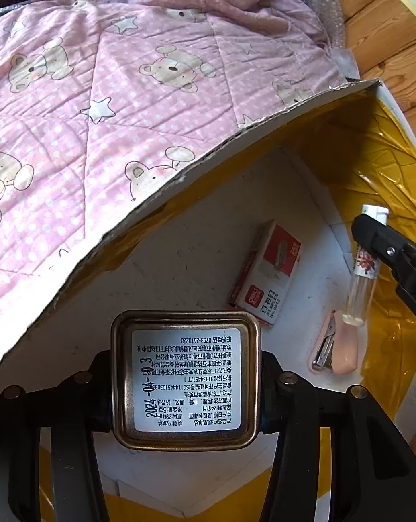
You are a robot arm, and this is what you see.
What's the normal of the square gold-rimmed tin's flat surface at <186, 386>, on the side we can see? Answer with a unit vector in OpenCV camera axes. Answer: [0.15, -0.27, -0.95]
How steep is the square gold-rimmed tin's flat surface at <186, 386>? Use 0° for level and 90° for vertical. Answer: 18 degrees
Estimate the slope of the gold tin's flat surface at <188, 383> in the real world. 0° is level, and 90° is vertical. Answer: 18 degrees
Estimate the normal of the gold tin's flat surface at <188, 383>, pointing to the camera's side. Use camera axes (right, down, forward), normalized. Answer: [0.15, -0.27, -0.95]
